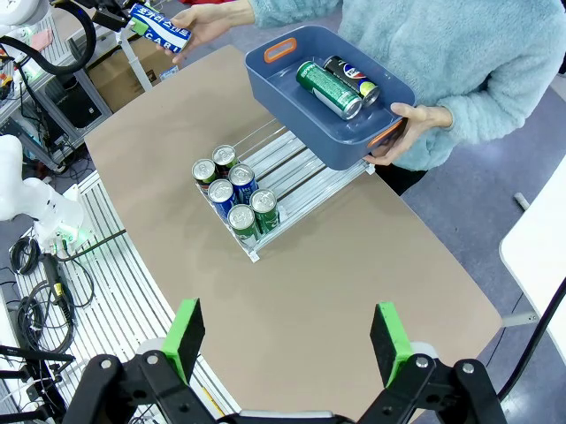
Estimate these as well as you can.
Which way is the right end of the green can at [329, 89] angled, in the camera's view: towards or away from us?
Towards us

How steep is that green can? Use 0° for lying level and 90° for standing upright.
2 degrees

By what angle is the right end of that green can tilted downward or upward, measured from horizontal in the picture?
Downward by 38 degrees

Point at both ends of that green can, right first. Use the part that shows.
[358, 113] and [299, 67]

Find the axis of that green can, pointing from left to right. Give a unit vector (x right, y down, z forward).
x=0.66, y=0.70, z=-0.29

